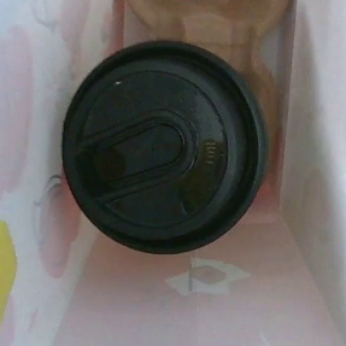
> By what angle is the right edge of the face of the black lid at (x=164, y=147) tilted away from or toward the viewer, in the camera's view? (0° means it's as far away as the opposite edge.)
Toward by 7 degrees
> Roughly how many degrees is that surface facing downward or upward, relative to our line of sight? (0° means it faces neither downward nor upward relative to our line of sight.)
Down by 7 degrees
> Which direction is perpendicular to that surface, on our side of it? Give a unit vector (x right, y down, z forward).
x=-0.11, y=0.17, z=-0.98
